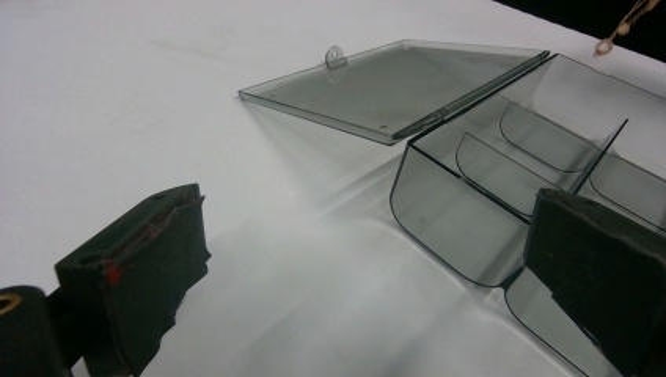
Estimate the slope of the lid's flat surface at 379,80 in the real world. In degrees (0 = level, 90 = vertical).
1°

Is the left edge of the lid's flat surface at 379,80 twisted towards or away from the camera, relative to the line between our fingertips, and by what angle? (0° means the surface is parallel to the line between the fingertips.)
towards the camera by 7°

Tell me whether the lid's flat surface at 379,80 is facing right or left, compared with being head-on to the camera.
right

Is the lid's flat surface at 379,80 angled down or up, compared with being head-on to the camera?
up

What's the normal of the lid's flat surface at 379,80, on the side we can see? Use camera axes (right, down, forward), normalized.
x=0.12, y=-0.70, z=-0.70

